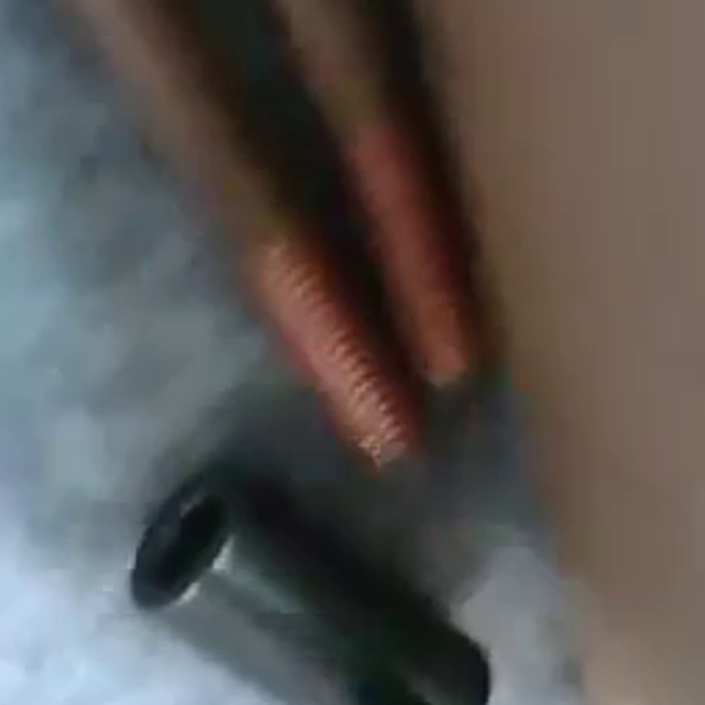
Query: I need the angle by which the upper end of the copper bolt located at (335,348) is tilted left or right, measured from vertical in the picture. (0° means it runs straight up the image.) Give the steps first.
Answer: Ends: upper (270,240); lower (401,456)
Result: Left by 31°.
